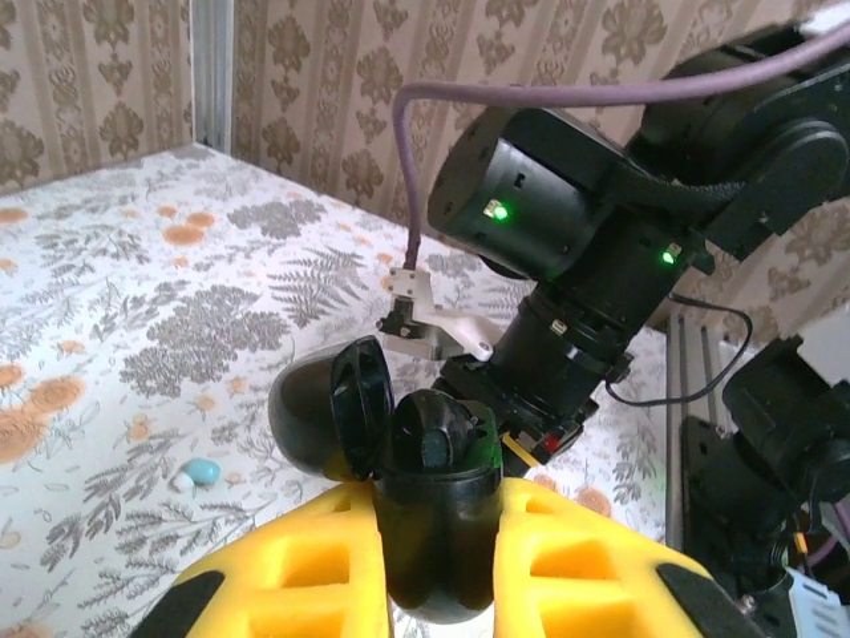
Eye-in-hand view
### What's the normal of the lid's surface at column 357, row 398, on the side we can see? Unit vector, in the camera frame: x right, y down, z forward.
[0.92, -0.30, -0.24]

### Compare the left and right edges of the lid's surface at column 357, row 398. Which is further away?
right

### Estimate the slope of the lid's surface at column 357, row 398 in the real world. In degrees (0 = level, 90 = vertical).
54 degrees

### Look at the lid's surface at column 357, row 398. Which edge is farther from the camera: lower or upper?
upper

